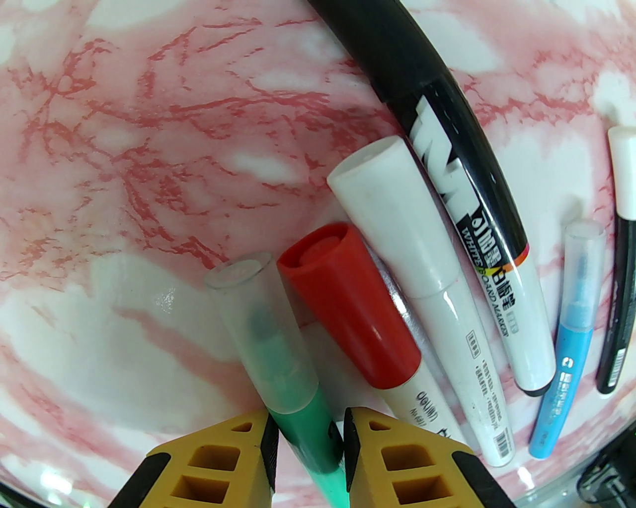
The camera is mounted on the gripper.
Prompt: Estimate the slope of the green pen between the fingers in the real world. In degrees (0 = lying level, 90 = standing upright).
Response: 5°.

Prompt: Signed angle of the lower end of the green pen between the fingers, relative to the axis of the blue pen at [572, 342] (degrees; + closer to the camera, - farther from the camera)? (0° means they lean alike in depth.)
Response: 2

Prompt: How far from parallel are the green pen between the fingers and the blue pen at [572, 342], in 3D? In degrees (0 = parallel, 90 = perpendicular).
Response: 3°.

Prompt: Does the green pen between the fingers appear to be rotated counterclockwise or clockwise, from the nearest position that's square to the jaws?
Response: Counterclockwise.

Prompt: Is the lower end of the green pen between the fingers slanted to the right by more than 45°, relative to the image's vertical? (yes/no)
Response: No.

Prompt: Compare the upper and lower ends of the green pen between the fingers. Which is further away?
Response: The lower end.

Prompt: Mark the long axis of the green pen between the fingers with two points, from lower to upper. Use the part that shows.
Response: [348, 507] and [237, 258]

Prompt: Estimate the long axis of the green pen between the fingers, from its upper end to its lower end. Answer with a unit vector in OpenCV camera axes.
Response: (0.28, 0.92, 0.28)

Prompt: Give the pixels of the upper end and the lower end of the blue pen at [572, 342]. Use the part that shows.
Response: [582, 220] and [538, 458]

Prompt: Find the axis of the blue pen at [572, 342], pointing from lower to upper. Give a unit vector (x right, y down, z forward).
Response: (-0.29, -0.90, -0.33)

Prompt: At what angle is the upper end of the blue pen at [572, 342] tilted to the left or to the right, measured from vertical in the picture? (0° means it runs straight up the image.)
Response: 10° to the right.

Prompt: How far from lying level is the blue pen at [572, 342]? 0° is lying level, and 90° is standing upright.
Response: 2°.

